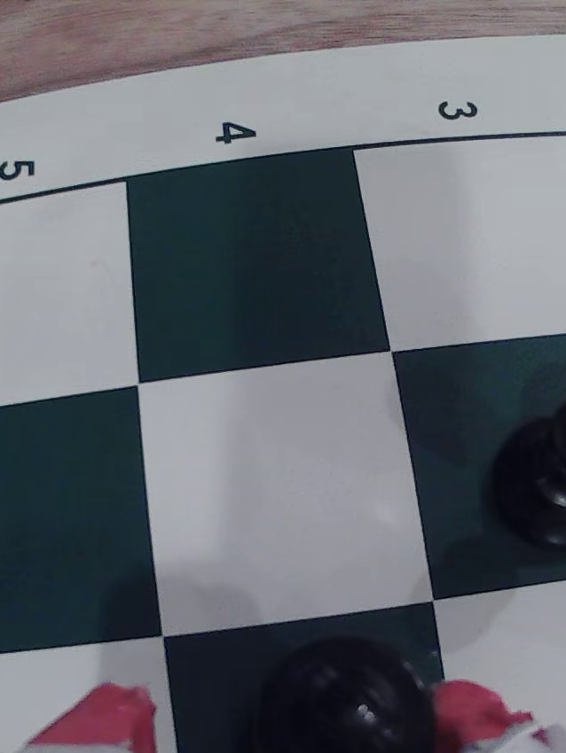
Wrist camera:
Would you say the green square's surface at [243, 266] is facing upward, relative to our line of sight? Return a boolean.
True

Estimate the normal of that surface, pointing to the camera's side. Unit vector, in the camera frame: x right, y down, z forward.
[-0.02, -0.40, -0.92]

